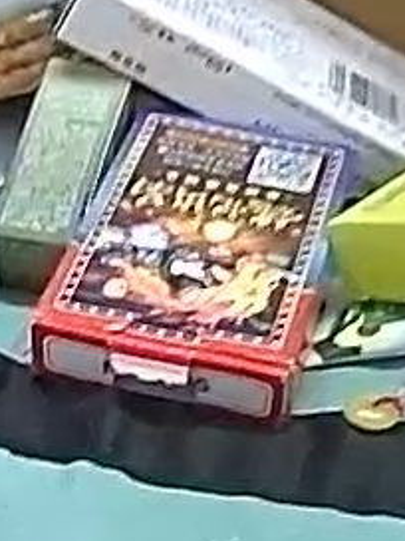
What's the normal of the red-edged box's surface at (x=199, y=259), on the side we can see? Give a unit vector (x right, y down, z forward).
(0.05, -0.77, -0.64)
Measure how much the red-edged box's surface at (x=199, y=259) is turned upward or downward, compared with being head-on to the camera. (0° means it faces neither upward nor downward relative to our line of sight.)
51 degrees upward
